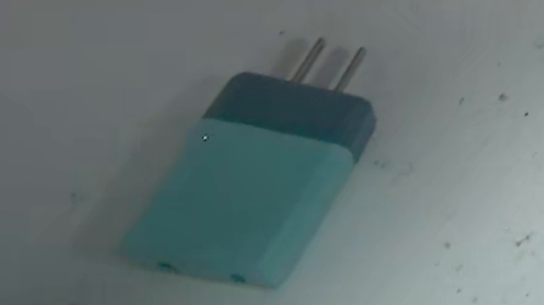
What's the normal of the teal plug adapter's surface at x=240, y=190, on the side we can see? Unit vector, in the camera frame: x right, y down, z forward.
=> [-0.17, -0.26, -0.95]
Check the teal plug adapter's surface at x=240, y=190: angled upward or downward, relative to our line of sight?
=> Upward
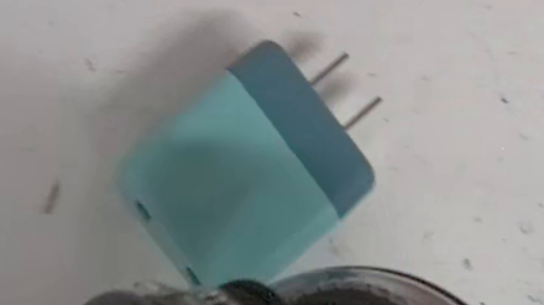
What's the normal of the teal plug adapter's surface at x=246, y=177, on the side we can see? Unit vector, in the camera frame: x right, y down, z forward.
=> [0.21, -0.20, -0.96]
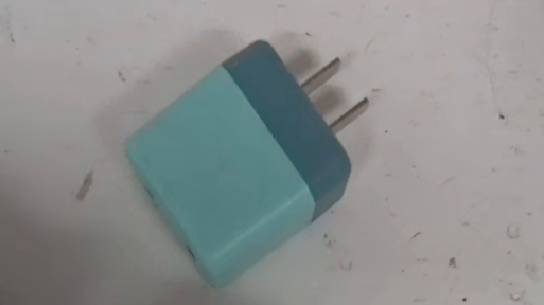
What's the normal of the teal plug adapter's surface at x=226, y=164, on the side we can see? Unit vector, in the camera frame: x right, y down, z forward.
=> [0.01, -0.35, -0.94]
